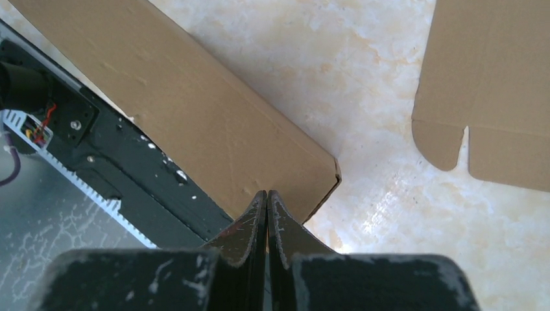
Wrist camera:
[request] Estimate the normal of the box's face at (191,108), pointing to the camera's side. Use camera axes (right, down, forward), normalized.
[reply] (0.09, -0.26, -0.96)
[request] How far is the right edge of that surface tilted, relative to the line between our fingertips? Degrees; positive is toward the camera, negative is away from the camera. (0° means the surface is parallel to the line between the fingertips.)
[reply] -5
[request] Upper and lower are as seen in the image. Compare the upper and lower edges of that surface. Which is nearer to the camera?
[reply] Lower.
